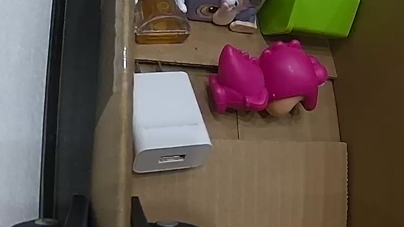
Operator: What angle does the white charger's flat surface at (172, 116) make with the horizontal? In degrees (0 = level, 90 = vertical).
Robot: 15°.
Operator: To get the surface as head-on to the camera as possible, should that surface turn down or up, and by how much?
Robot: Turn it 30° down.
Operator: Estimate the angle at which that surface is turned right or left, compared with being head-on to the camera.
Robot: 19° right.
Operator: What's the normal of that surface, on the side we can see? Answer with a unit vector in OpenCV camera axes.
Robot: x=0.34, y=-0.49, z=-0.80
